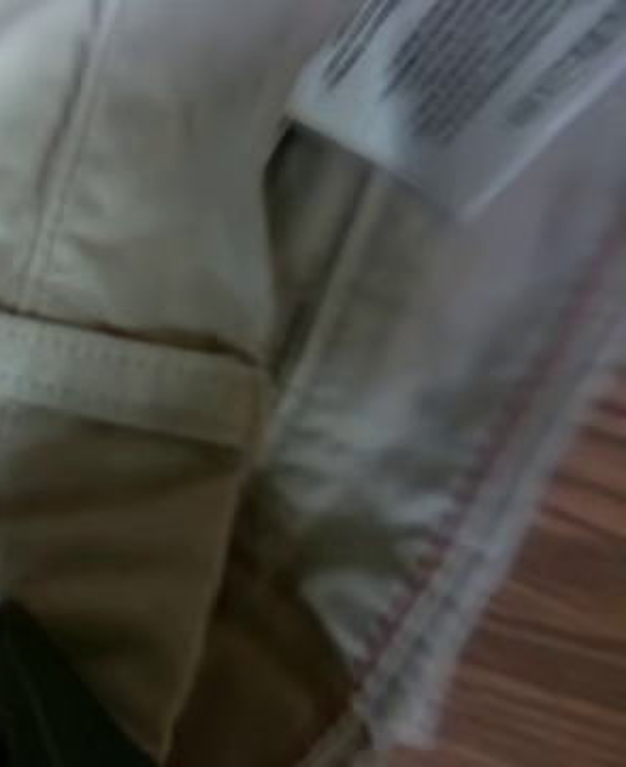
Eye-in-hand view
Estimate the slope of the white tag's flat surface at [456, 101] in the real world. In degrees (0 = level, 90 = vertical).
8 deg
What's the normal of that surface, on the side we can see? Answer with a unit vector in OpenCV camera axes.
[0.04, 0.45, -0.89]
